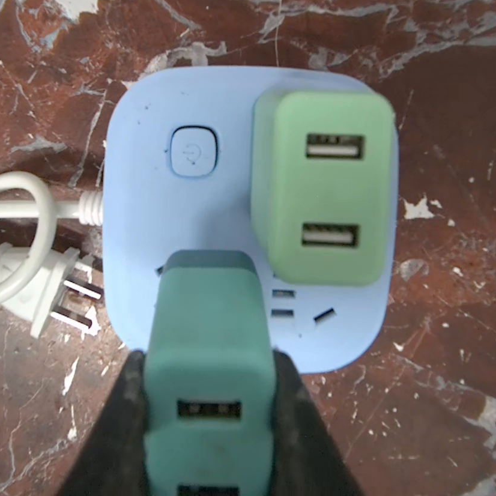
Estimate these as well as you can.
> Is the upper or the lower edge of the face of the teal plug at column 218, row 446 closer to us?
Upper
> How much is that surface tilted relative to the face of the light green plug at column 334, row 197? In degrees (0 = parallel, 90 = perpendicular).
6°
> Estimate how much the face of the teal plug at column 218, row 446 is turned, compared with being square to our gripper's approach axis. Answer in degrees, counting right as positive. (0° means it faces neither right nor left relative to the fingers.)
0
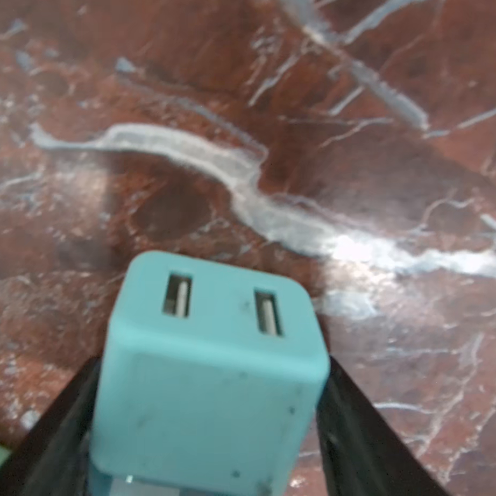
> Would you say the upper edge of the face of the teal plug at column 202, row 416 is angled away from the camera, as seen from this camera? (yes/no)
No
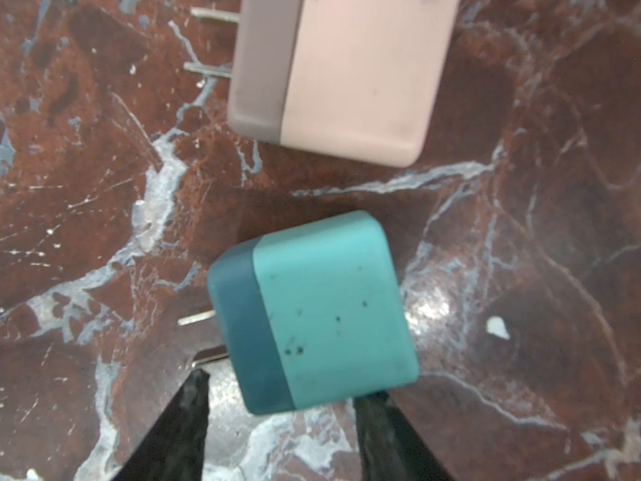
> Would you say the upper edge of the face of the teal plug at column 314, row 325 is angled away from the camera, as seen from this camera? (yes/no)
No
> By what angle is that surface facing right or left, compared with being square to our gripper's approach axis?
Left by 8°
